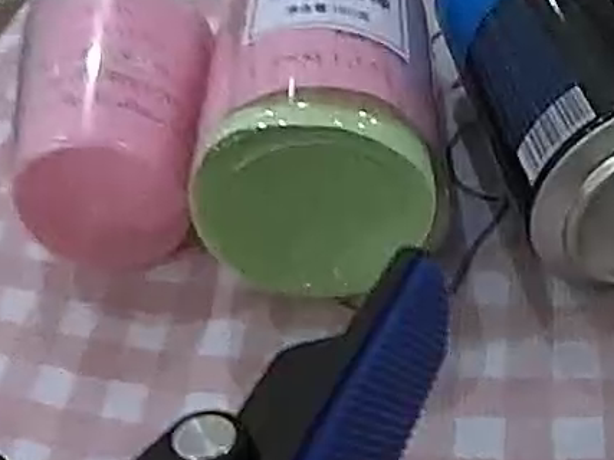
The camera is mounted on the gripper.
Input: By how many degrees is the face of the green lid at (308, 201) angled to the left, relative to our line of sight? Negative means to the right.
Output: 3
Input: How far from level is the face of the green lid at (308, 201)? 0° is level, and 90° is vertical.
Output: 87°
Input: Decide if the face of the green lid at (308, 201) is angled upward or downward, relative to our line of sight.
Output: Downward
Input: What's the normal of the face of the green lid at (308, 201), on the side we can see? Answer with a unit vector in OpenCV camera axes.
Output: [-0.03, 0.70, -0.72]
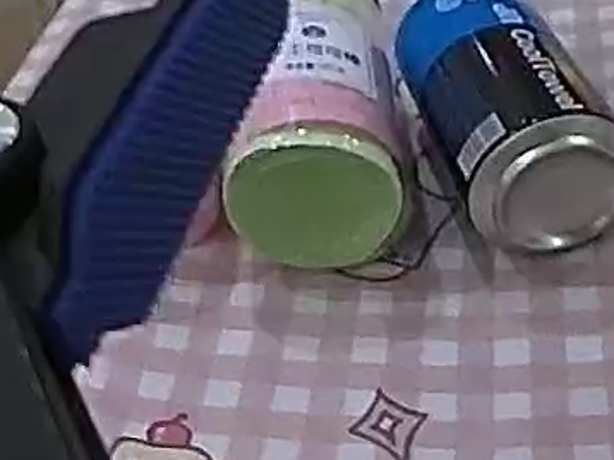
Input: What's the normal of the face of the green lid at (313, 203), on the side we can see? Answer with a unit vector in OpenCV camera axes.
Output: [0.00, 0.66, -0.75]
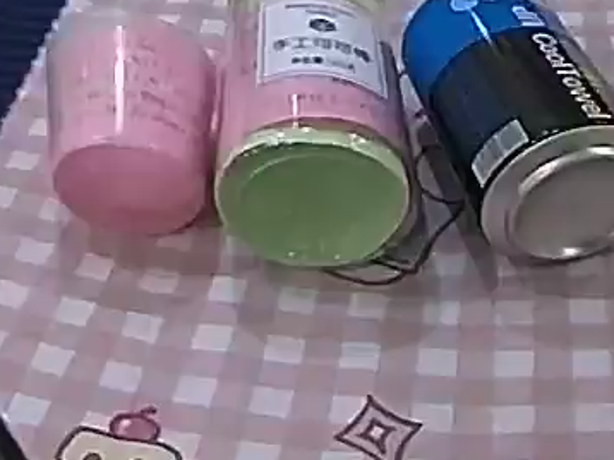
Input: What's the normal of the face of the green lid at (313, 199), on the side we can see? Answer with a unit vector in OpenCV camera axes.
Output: [0.00, 0.68, -0.74]
